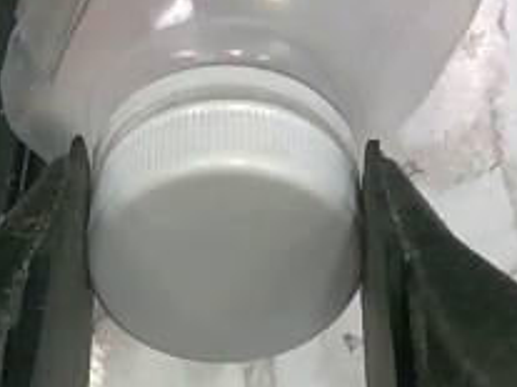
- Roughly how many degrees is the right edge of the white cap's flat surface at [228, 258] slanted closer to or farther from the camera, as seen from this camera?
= 0°
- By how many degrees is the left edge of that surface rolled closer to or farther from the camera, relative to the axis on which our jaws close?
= 2° closer
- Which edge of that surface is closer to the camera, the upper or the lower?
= Upper
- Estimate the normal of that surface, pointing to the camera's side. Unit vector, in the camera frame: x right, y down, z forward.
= (0.02, 0.60, -0.80)
